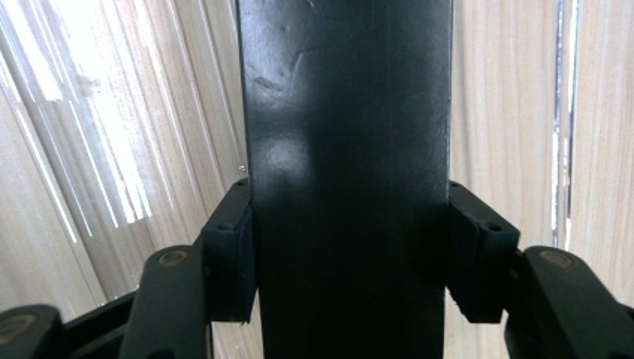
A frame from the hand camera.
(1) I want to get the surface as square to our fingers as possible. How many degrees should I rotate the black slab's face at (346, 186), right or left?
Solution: 0 degrees.
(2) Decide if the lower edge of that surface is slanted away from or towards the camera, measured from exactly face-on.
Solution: Away from the camera.
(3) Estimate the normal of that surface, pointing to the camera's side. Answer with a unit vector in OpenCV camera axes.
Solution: x=0.01, y=0.15, z=-0.99
